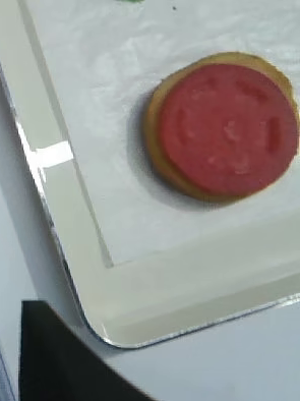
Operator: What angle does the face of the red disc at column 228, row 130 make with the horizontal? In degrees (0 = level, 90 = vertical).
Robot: 1 deg
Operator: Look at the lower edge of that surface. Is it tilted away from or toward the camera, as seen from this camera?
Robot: toward
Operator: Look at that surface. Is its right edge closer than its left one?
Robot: no
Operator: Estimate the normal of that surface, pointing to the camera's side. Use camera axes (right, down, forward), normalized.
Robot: (0.30, -0.11, -0.95)
